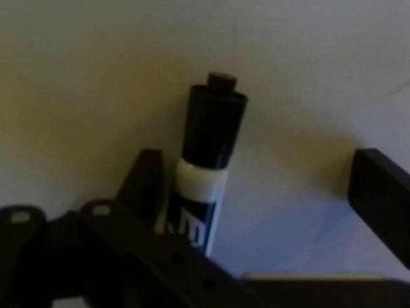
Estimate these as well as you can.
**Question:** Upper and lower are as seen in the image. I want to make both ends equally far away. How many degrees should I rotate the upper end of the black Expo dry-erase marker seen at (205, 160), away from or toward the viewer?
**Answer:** turn it away from the viewer by 21 degrees

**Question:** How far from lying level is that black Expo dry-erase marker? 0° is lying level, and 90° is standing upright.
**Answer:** 0 degrees

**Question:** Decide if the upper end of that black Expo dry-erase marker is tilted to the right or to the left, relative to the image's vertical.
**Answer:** right

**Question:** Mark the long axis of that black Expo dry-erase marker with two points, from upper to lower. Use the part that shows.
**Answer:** (226, 73) and (184, 250)

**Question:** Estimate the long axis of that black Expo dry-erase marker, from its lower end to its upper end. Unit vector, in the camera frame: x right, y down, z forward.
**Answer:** [0.22, -0.92, -0.33]

